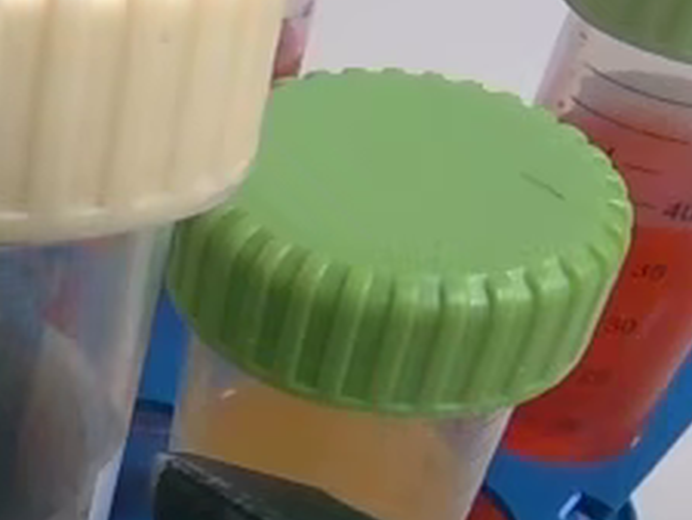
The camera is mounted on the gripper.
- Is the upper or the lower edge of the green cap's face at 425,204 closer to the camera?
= Lower
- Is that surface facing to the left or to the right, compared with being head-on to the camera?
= Right
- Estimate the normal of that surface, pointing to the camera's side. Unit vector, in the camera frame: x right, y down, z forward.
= (0.22, -0.77, -0.60)
